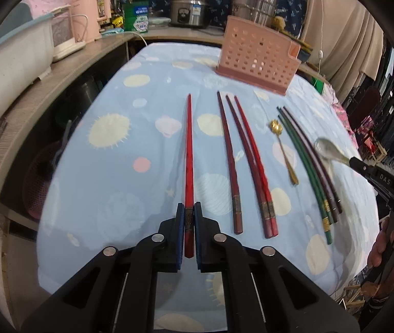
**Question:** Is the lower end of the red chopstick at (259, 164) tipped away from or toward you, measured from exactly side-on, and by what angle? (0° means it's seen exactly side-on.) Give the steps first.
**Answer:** Ends: lower (275, 236); upper (234, 96)
Axis, upper to lower (right, down, forward): [0.05, 0.84, -0.53]
Result: 36° toward me.

